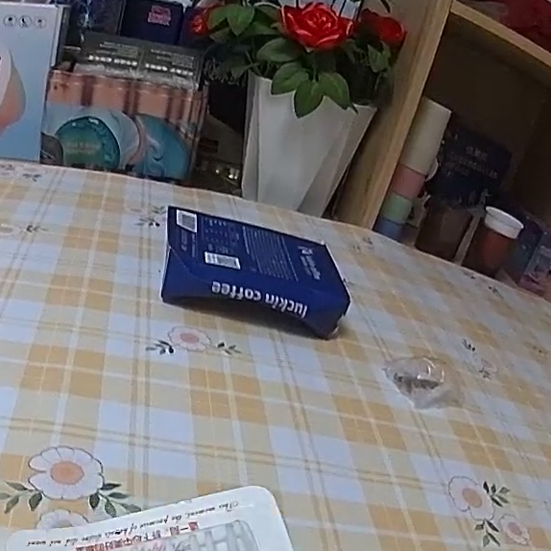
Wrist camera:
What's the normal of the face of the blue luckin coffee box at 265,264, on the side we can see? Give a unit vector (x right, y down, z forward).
(0.28, -0.87, -0.41)
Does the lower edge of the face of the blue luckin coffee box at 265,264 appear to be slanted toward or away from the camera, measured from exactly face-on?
Toward the camera.
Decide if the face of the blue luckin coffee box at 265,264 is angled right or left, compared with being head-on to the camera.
Right.
